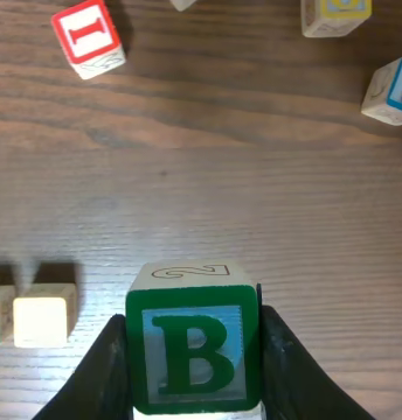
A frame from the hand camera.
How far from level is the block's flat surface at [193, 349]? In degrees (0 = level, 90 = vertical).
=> 5 degrees
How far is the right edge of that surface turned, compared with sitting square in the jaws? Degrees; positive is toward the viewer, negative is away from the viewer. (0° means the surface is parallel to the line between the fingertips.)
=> 0
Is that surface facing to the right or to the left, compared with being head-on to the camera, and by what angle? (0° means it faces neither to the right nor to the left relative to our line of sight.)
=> 1 degree to the right
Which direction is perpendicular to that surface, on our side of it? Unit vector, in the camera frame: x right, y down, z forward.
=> (0.03, 0.03, -1.00)
